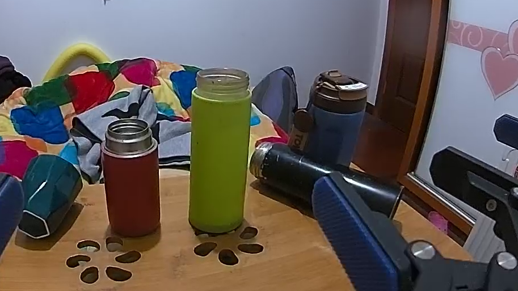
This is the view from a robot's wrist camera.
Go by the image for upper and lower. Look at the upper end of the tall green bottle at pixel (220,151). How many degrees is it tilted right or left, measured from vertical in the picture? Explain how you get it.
Ends: upper (223,69); lower (214,232)
Result: 3° right
